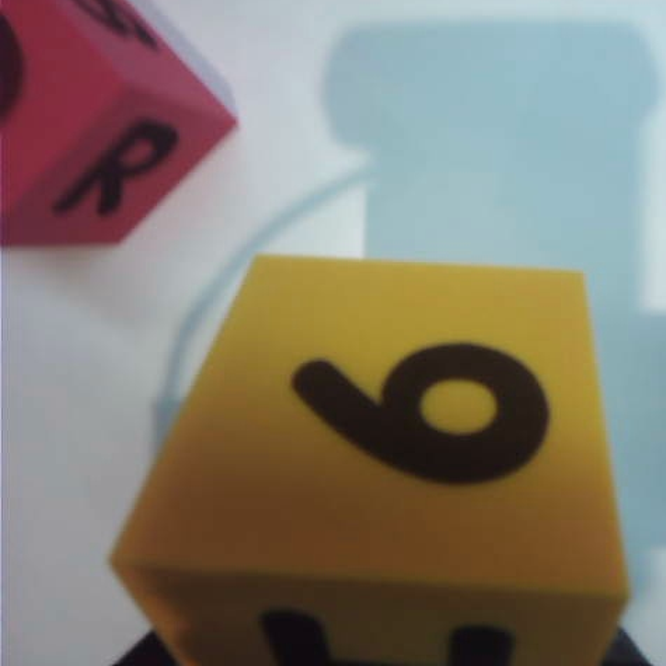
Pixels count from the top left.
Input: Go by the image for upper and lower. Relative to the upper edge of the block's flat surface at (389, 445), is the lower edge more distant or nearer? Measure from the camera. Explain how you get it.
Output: Normal (right, down, forward): [-0.11, -0.72, -0.69]
Result: Nearer.
